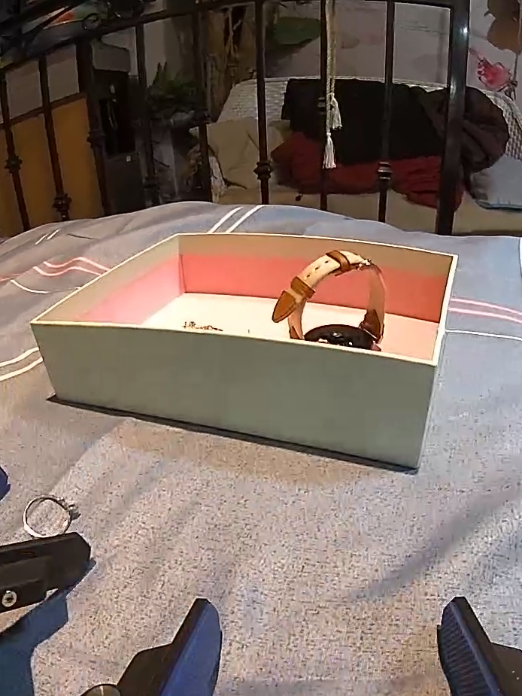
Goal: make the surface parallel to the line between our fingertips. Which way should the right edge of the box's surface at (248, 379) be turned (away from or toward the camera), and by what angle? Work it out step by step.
Normal (right, down, forward): x=-0.39, y=0.45, z=-0.81
Line between the fingertips: x=0.99, y=-0.02, z=-0.14
Result: Turn it away from the camera by 16°.
